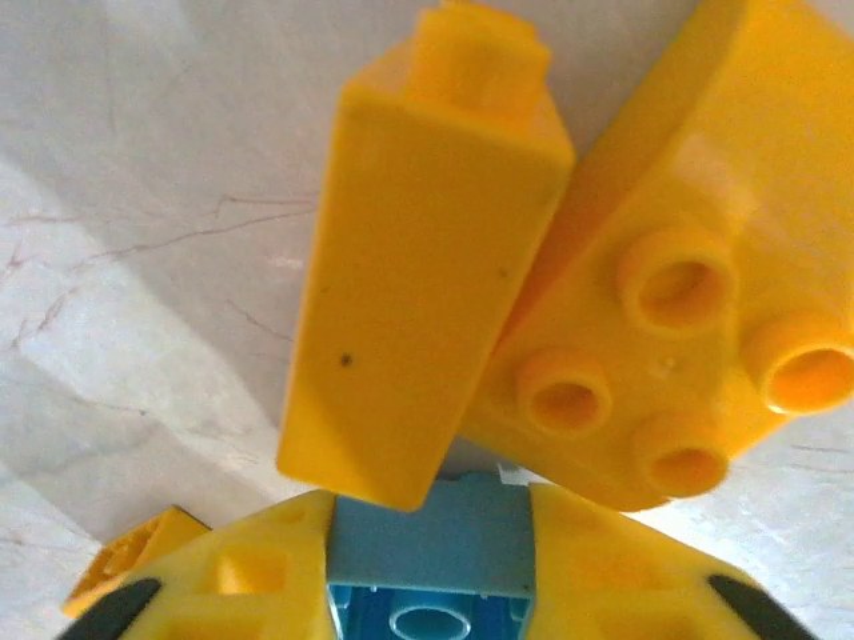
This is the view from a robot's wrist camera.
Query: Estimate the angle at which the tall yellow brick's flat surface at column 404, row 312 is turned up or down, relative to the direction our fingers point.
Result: 8 deg down
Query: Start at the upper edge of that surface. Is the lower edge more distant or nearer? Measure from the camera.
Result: more distant
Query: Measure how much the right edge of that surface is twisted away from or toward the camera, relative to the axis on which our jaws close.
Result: 7 deg toward the camera
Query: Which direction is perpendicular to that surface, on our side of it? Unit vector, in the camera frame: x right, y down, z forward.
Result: x=-0.12, y=0.55, z=-0.82
